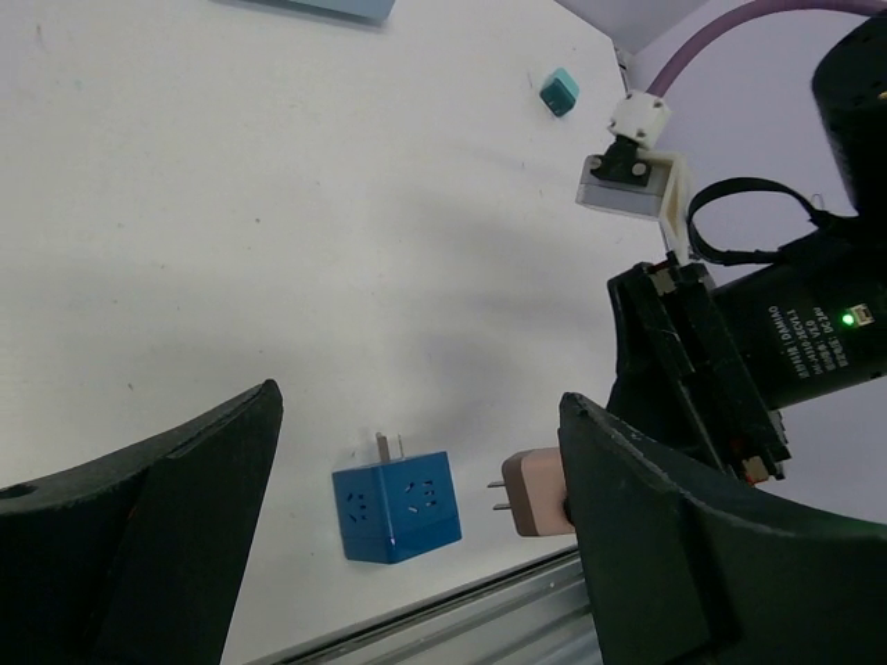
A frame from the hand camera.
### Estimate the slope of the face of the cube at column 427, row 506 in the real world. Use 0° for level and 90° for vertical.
1 degree

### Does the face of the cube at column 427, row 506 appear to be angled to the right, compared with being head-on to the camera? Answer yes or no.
yes

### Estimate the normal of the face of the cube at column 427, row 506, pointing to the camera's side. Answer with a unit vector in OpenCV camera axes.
x=0.64, y=-0.27, z=-0.72

